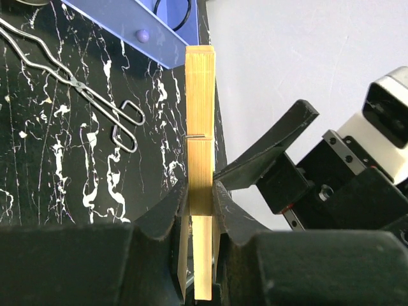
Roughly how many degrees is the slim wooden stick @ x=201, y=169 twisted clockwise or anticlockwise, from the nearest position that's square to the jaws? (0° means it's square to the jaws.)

anticlockwise by 1 degree

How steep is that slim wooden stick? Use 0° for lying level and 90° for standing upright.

21 degrees

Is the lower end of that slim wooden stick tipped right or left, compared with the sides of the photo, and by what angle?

0 degrees

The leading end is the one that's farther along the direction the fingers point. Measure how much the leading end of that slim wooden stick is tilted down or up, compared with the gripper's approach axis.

up by 71 degrees

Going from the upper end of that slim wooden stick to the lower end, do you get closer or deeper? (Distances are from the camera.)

deeper

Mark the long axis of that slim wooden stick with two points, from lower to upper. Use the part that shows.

x=202, y=300 and x=201, y=46

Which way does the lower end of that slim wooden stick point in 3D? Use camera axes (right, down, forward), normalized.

(0.00, 0.86, 0.51)

